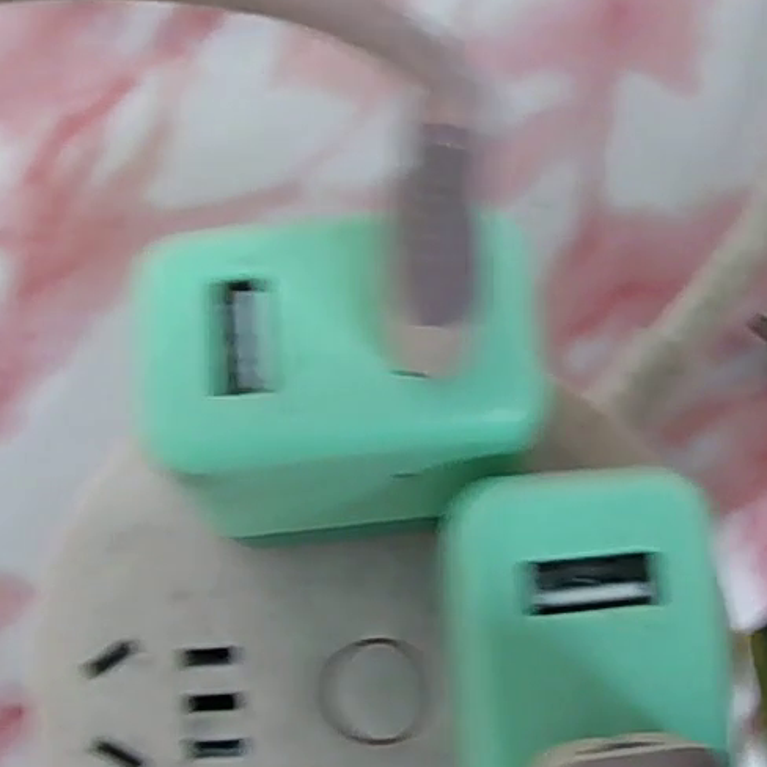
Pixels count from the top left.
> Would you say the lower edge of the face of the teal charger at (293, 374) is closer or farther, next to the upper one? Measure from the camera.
closer
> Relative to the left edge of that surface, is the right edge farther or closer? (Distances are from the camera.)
closer
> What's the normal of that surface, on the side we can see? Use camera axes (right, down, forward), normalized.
(-0.09, -0.25, -0.96)
